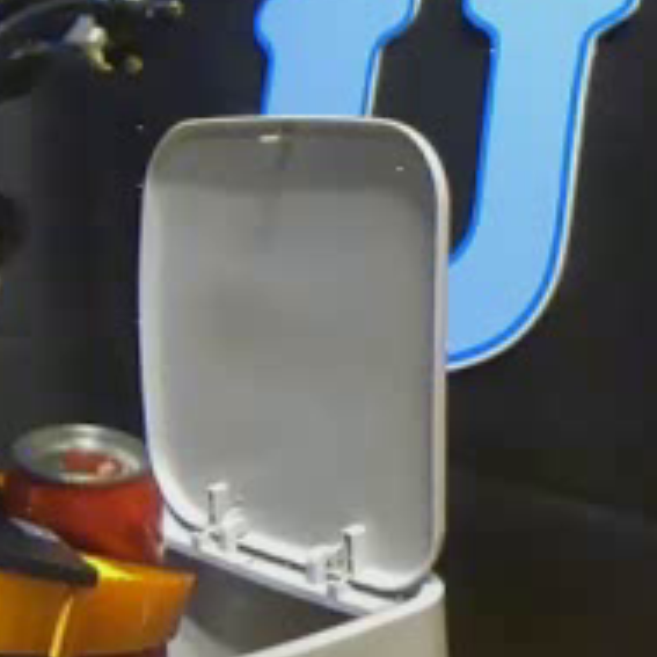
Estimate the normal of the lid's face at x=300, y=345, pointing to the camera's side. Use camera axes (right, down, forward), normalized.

[-0.73, 0.11, -0.68]

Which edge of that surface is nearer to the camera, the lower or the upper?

Upper.

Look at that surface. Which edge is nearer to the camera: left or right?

Right.

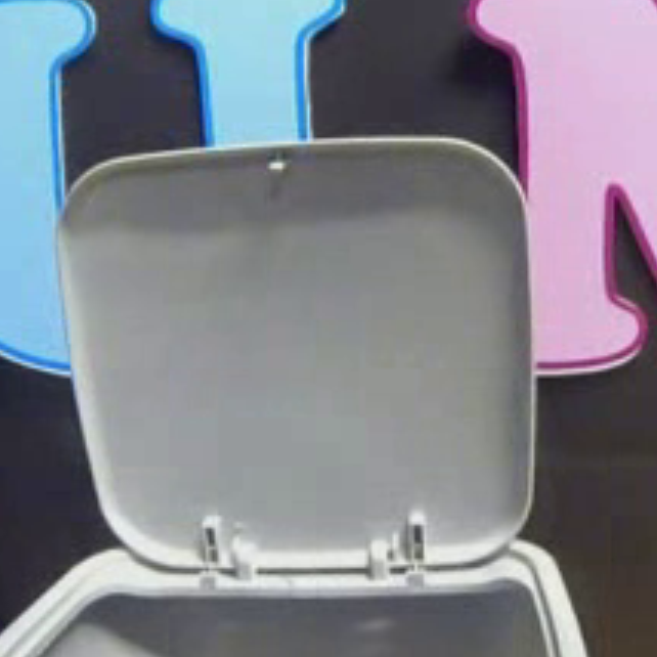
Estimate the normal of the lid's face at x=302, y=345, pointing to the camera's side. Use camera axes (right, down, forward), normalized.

[-0.05, 0.22, -0.97]

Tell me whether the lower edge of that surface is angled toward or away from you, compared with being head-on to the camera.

Away.

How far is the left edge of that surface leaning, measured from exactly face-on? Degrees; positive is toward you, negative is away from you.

-4

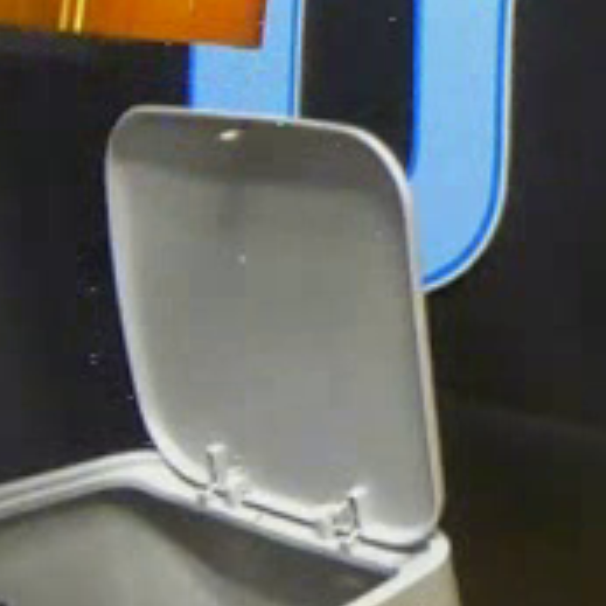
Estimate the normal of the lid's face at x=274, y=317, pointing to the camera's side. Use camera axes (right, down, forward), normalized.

[-0.67, 0.26, -0.69]

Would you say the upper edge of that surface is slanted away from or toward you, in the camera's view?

Toward.

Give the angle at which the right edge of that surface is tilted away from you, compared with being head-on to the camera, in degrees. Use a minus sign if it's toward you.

-46

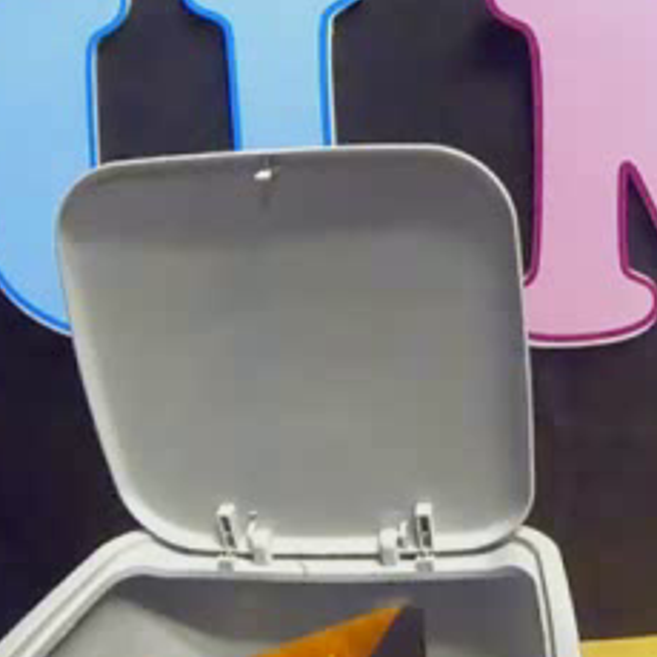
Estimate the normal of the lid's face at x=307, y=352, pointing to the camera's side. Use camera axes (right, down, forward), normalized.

[-0.11, 0.28, -0.95]

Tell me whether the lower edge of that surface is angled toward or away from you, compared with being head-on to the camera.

Away.

